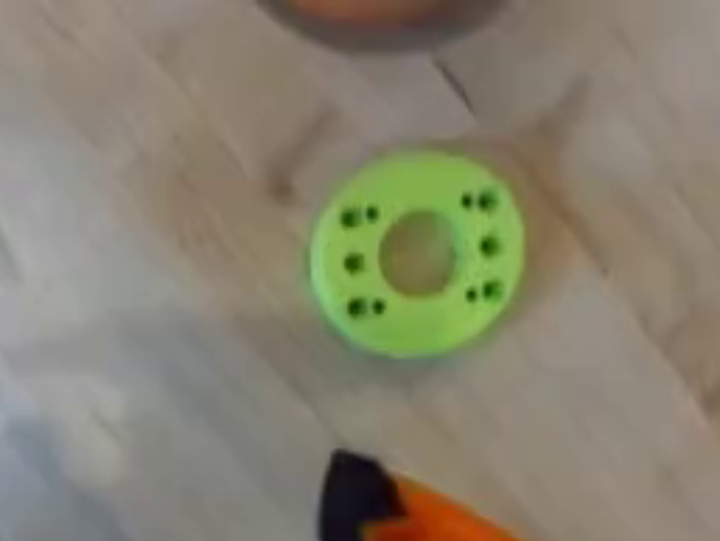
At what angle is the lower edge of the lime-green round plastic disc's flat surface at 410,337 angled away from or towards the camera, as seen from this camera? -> 0°
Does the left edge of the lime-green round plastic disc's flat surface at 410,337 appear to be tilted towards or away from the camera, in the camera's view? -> towards
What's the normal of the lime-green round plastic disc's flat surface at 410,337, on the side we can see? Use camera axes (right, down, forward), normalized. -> [0.24, -0.07, -0.97]
